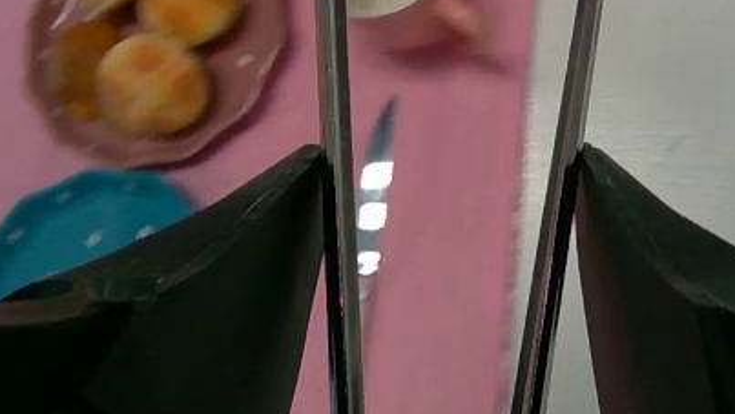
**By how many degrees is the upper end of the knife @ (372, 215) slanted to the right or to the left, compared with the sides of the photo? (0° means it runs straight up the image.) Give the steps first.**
Ends: upper (383, 96); lower (360, 341)
Result: To the right by 5°

